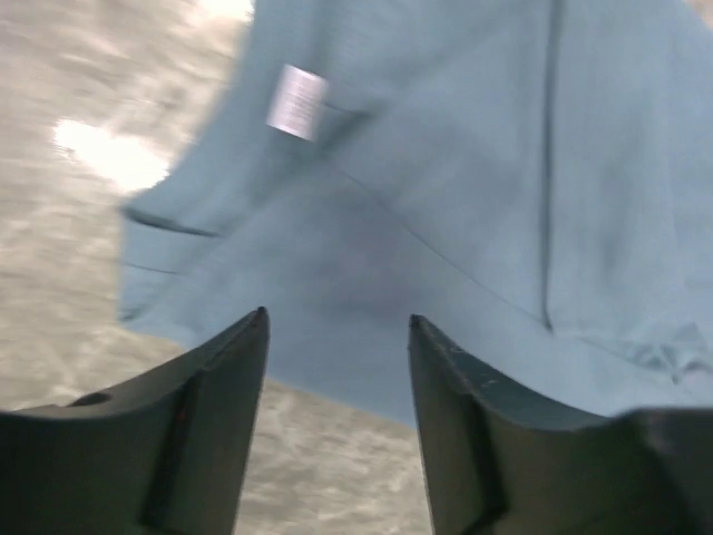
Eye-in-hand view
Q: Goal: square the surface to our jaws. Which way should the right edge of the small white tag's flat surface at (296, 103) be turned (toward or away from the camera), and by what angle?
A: Turn it toward the camera by 10°.
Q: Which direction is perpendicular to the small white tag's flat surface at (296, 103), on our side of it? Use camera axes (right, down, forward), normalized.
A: x=0.17, y=0.39, z=-0.90
